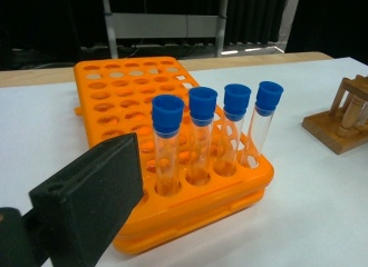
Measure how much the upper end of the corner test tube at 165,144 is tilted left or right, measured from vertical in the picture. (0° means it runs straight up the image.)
0 degrees
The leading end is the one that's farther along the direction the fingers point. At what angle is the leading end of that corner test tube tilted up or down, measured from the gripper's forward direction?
66 degrees down
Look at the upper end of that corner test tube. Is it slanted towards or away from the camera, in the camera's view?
towards the camera
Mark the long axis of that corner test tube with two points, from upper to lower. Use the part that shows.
166,94 and 166,195
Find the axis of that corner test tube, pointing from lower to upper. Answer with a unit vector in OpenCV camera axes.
x=0.05, y=-0.74, z=-0.67
